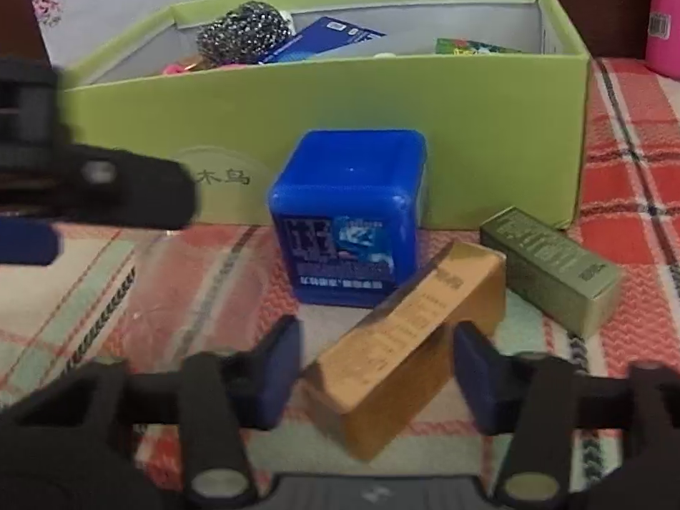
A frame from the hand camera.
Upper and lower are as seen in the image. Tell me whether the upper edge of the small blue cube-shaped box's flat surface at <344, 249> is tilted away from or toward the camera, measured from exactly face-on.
Toward.
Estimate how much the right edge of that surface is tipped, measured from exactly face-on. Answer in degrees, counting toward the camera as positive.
17
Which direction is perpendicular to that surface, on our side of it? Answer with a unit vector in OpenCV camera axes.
x=-0.24, y=0.63, z=-0.74
